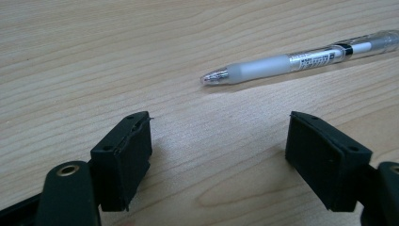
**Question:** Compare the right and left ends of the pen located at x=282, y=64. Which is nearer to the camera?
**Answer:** Left

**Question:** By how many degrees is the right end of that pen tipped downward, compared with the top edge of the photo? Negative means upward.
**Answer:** -12

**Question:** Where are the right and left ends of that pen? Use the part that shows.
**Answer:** x=398, y=39 and x=201, y=82

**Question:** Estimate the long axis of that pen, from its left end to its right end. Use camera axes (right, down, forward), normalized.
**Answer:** [0.97, -0.23, 0.11]

